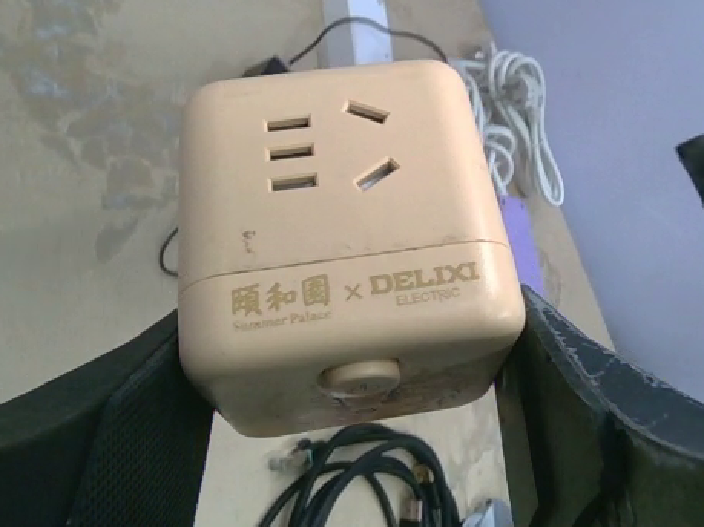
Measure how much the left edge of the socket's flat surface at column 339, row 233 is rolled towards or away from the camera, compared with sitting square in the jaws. Towards by 2°.
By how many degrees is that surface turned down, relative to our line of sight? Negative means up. -26
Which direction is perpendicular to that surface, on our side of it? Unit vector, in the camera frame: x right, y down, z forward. x=-0.03, y=-0.39, z=-0.92
